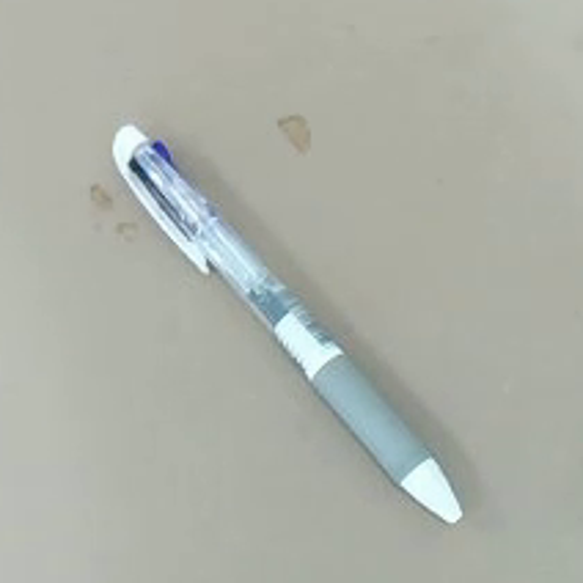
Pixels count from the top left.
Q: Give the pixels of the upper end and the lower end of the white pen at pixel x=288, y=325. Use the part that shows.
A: x=114, y=134 and x=461, y=518
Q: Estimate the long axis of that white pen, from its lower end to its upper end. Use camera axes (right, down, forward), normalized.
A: [-0.62, -0.68, 0.39]
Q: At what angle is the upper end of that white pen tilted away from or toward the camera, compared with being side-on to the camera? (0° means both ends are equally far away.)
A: Away from the camera by 23 degrees
